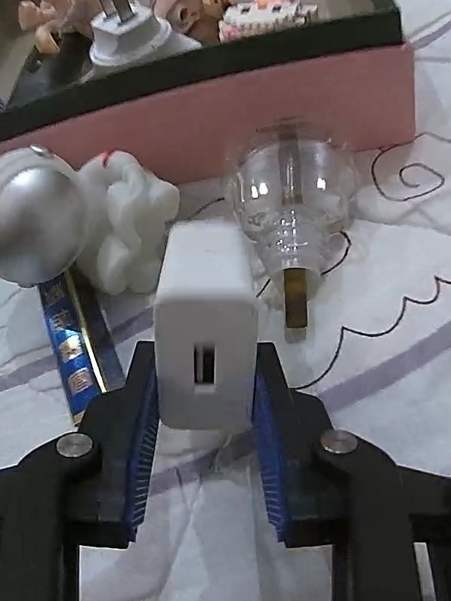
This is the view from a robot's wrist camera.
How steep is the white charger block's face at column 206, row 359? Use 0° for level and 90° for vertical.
50 degrees.
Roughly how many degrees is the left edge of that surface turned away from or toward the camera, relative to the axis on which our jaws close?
4 degrees away from the camera.
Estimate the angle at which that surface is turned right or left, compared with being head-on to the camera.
4 degrees left.
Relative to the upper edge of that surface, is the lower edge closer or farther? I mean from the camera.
Farther.
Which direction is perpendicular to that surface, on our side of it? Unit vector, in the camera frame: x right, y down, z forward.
(-0.02, 0.36, -0.93)
